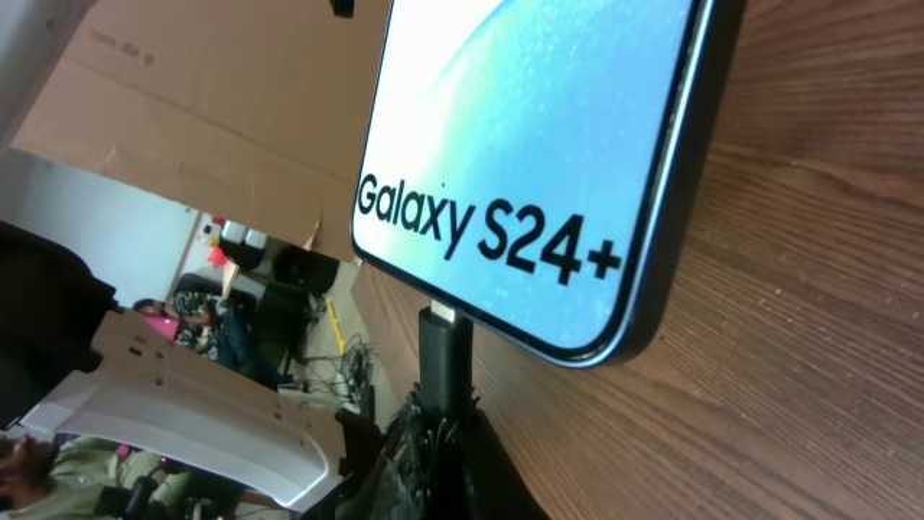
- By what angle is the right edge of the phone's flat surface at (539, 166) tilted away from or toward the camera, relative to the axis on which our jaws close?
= 49° toward the camera
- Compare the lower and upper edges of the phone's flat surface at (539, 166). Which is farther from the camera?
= The upper edge
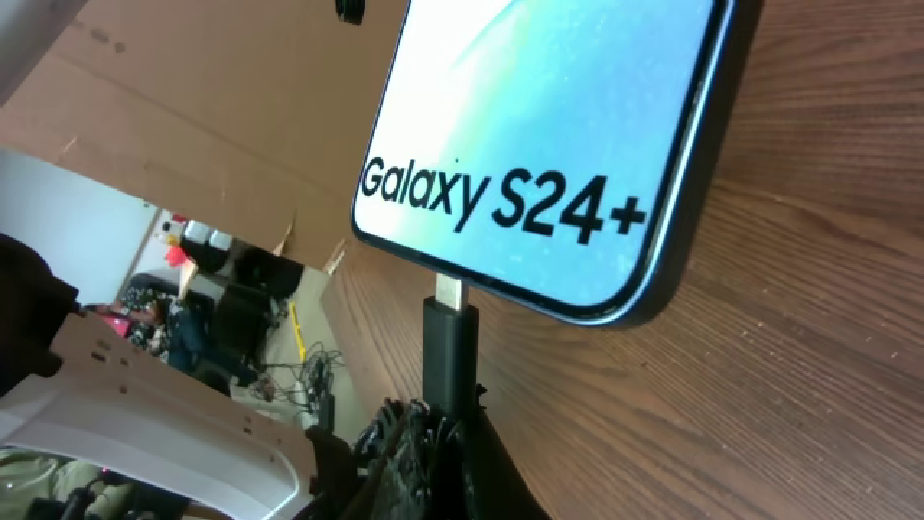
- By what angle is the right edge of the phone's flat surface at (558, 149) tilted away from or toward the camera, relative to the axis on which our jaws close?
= 46° toward the camera
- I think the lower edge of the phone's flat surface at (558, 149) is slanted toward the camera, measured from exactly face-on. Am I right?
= Yes
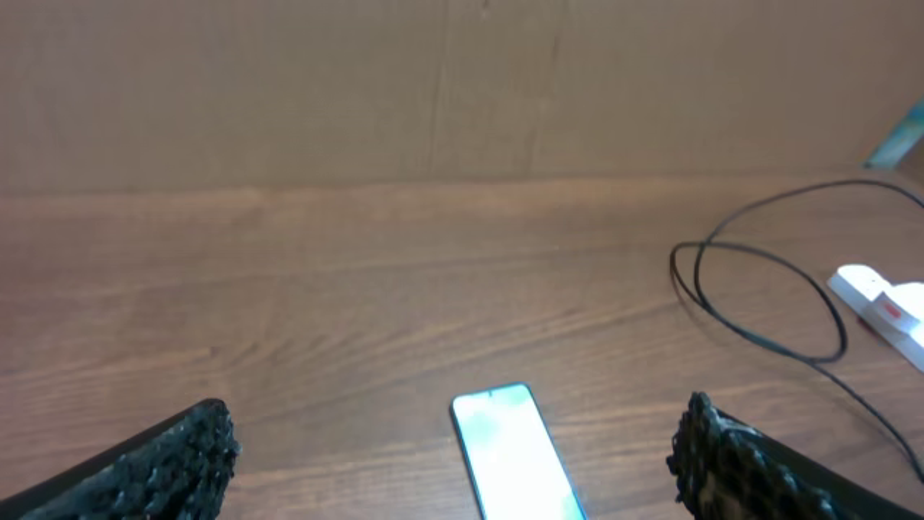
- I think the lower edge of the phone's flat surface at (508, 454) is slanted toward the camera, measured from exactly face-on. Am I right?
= Yes
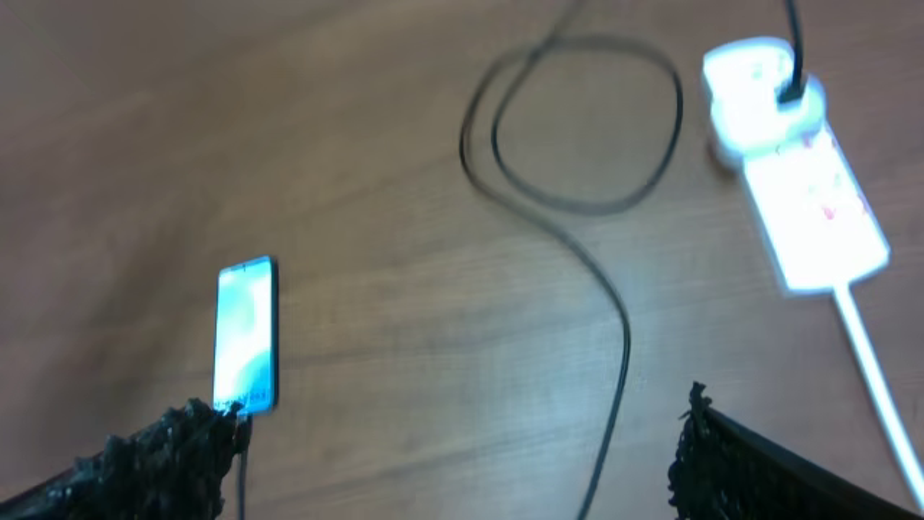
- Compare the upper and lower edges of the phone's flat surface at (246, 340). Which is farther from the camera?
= The upper edge
